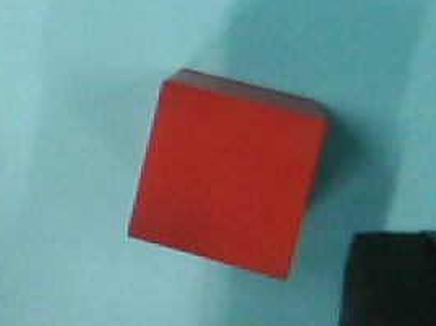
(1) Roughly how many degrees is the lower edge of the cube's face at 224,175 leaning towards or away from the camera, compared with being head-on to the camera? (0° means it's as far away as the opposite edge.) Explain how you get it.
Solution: Normal (right, down, forward): [-0.03, 0.17, -0.98]
Result: Away by 11 degrees
